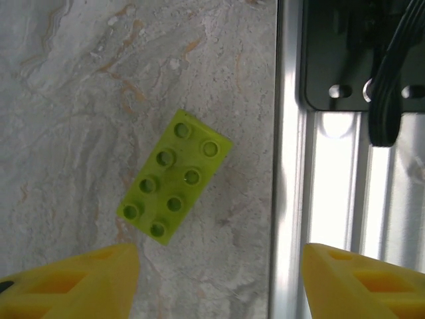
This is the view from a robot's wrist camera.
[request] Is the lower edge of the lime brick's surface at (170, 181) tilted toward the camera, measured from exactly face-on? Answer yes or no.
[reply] No
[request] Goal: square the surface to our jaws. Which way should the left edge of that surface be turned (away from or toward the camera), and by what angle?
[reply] Turn it toward the camera by 2°
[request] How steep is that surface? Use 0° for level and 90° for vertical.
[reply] 2°
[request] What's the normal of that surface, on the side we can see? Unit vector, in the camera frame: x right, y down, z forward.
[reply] x=-0.07, y=0.15, z=-0.99
